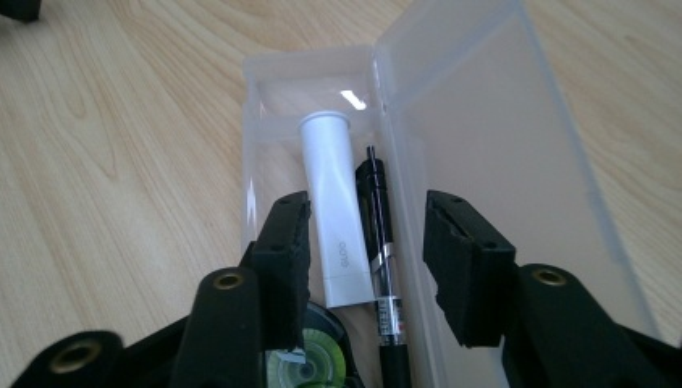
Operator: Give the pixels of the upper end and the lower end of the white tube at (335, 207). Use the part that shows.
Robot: (319, 112) and (351, 304)
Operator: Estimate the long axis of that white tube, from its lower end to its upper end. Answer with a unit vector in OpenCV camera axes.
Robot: x=-0.16, y=-0.95, z=0.26
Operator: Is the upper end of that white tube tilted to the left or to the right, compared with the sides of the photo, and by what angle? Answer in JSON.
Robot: {"direction": "left", "degrees": 9}
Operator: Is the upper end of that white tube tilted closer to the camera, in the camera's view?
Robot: Nope.
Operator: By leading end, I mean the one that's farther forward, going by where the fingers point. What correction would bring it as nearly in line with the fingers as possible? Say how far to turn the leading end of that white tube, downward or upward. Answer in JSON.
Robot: {"turn": "down", "degrees": 57}
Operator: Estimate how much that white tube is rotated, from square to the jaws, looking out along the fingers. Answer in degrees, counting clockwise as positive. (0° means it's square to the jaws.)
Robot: -11
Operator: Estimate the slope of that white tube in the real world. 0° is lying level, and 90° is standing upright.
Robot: 6 degrees.
